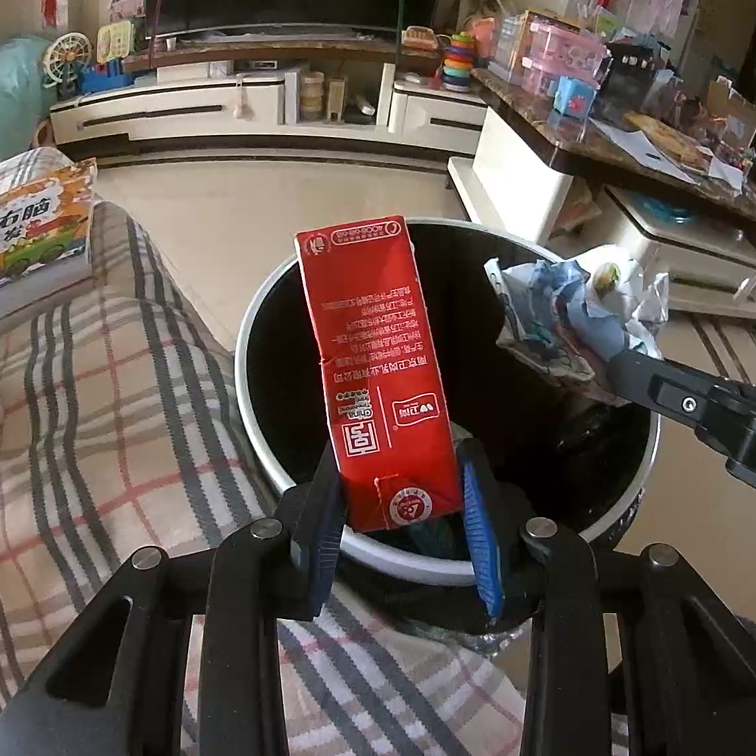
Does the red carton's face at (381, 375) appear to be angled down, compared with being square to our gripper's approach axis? No
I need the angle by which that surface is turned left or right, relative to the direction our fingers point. Right by 6 degrees
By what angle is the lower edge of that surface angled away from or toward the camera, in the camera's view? Toward the camera by 3 degrees
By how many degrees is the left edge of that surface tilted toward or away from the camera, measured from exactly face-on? Toward the camera by 3 degrees
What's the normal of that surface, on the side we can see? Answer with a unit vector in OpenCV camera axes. (0.05, -0.04, -1.00)
